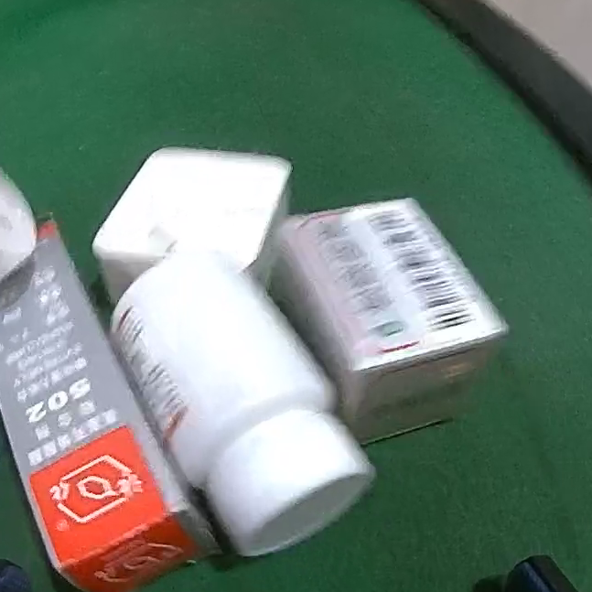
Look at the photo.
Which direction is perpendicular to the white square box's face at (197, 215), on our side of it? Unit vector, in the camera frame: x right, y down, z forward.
(0.05, -0.66, -0.75)

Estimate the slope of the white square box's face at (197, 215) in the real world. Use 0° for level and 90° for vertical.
2 degrees

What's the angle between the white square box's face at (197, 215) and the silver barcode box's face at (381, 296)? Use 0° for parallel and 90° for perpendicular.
3 degrees

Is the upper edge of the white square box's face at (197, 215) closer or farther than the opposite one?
farther

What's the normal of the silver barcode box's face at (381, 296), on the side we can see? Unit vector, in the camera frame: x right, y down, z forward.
(-0.01, -0.67, -0.75)

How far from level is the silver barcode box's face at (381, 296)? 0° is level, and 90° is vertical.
3 degrees

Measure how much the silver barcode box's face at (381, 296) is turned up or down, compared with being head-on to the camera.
up by 42 degrees

